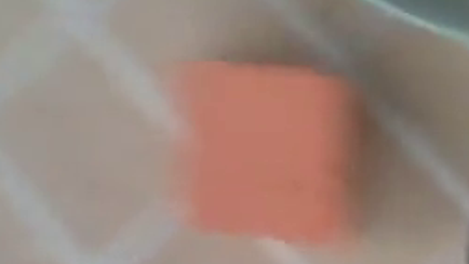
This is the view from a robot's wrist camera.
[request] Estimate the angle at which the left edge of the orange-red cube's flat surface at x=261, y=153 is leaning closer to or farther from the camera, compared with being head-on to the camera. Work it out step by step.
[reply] Normal (right, down, forward): (-0.10, 0.03, -0.99)
Result: 5 degrees farther from the camera
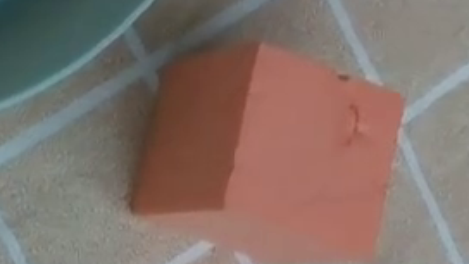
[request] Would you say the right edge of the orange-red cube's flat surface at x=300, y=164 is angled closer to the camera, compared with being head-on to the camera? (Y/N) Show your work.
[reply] Normal (right, down, forward): (0.56, -0.09, -0.82)
Result: N
